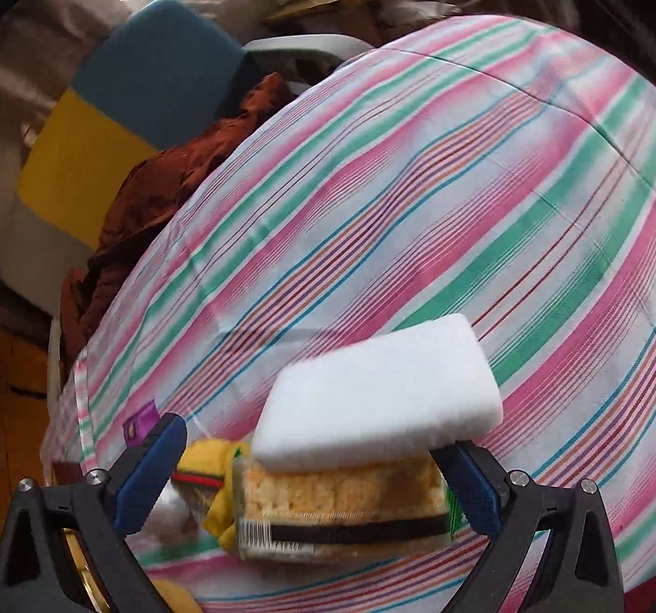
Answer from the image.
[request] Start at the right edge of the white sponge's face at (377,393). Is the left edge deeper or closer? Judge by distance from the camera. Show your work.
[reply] Normal (right, down, forward): (-0.43, -0.77, -0.48)
Result: Deeper
